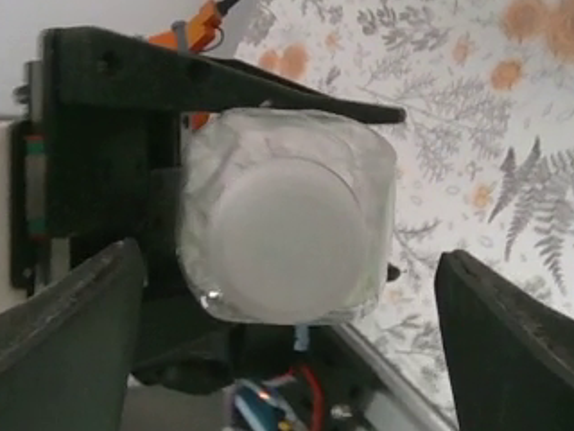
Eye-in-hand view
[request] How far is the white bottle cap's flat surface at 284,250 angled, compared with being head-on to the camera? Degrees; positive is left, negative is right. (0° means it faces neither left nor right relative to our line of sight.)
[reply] 2
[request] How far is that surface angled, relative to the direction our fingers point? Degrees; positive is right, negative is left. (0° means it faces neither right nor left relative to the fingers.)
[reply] -1
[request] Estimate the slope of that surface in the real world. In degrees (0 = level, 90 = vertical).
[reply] 53°.
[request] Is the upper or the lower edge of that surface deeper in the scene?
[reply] The lower edge.
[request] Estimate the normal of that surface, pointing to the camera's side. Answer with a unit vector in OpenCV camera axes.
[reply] x=-0.03, y=0.16, z=-0.99
